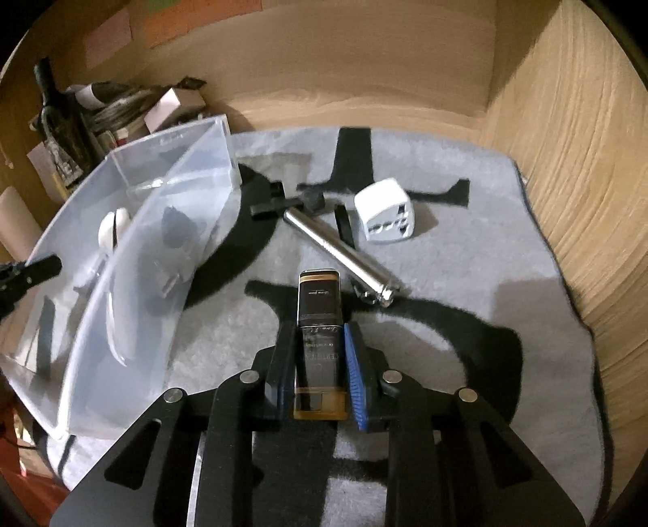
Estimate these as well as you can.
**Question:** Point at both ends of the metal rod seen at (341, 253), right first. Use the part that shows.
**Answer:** (395, 297) and (286, 210)

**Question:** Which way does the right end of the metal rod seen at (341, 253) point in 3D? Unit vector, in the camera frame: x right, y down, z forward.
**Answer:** x=0.65, y=0.56, z=-0.51

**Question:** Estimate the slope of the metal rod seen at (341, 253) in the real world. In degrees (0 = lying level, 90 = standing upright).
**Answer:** 1 degree

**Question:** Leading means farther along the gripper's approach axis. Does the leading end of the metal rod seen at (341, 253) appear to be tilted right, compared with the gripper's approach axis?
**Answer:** no

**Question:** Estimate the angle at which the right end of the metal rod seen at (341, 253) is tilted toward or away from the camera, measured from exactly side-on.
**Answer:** 32 degrees toward

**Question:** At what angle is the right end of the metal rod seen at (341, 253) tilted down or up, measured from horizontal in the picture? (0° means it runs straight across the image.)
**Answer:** 39 degrees down

